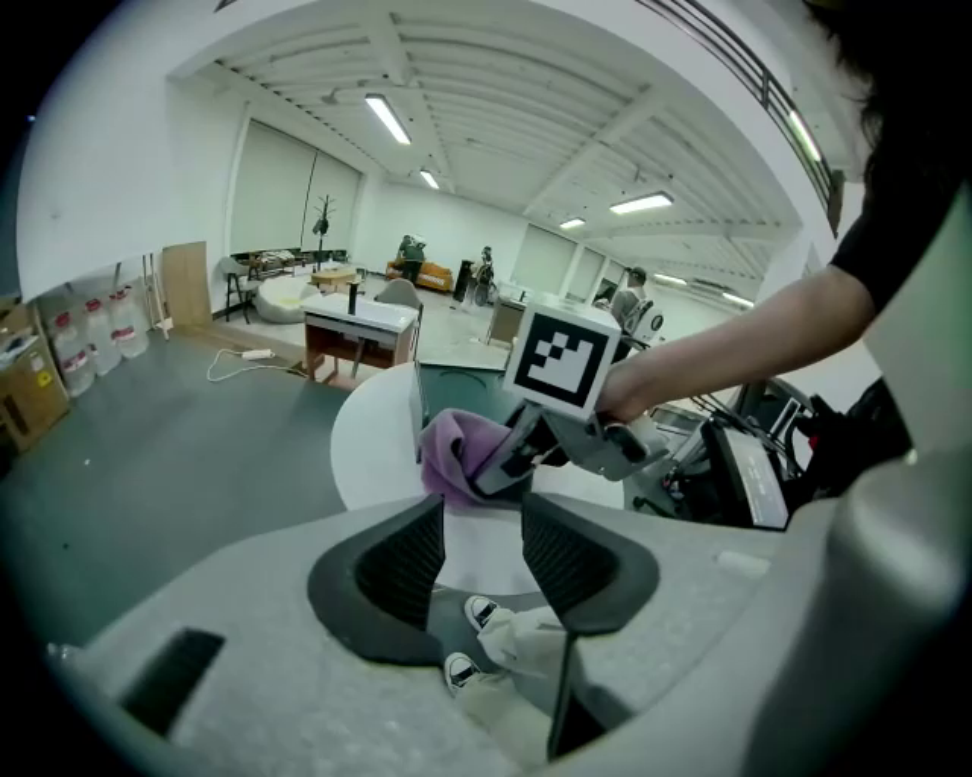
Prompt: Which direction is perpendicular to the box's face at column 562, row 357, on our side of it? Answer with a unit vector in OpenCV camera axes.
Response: x=-0.32, y=0.18, z=-0.93

